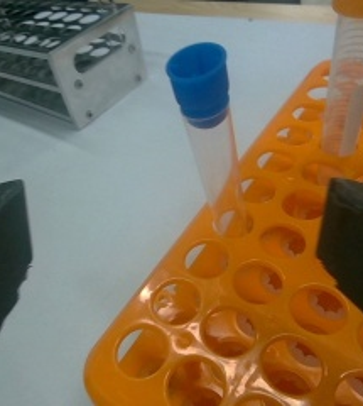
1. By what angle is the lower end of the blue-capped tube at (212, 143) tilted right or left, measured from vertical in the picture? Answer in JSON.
{"direction": "right", "degrees": 13}
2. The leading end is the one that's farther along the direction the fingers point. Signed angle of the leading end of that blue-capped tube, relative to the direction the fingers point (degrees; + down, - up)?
52
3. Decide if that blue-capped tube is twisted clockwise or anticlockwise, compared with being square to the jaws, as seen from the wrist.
anticlockwise
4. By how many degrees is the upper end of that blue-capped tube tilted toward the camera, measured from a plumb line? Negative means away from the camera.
11
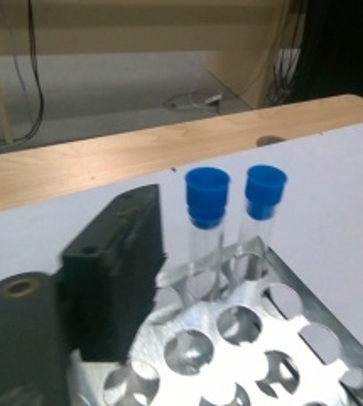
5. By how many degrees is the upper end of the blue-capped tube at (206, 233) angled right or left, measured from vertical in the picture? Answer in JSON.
{"direction": "right", "degrees": 2}
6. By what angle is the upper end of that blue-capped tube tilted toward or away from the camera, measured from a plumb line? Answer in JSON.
{"direction": "toward", "degrees": 2}
